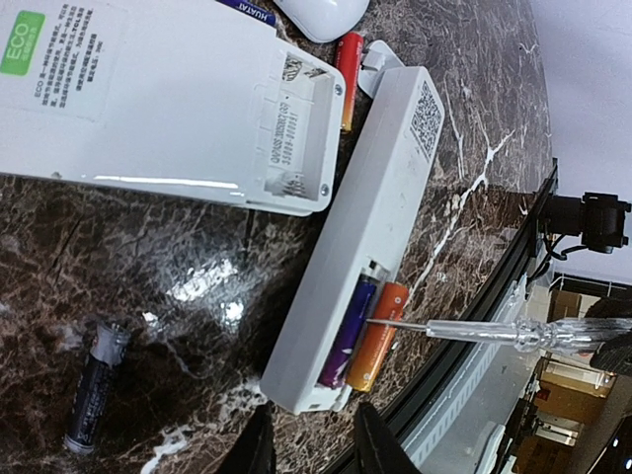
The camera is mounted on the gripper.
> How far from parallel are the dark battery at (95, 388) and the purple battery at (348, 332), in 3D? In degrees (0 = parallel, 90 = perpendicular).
3°
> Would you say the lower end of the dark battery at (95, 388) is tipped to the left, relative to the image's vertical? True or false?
True
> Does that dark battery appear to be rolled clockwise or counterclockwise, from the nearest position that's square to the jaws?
CW
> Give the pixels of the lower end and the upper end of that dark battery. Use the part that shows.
(76, 453) and (117, 324)
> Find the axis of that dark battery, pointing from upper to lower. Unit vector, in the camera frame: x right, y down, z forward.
[-0.39, 0.90, -0.20]
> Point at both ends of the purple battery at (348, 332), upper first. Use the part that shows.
(368, 277) and (327, 386)
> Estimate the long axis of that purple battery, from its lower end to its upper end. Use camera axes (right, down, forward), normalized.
[0.35, -0.92, 0.19]
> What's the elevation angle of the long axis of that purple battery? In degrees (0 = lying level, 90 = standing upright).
0°
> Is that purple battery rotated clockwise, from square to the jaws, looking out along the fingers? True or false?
True
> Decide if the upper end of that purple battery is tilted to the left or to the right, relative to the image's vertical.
Right
